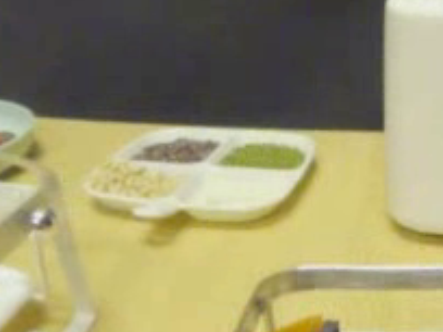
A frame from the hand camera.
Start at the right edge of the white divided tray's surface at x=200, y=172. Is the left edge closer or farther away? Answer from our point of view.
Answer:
Farther away
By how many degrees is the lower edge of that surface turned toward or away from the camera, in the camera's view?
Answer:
Toward by 64°
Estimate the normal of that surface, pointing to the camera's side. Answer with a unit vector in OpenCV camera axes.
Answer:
[-0.10, -0.90, -0.42]
